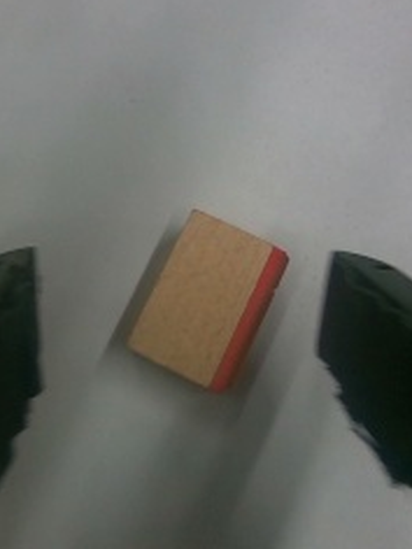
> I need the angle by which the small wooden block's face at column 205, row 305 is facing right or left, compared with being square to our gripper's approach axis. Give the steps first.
Normal (right, down, forward): (0.07, -0.19, -0.98)
Fingers: (-0.13, -0.31, 0.94)
Result: 4 degrees left
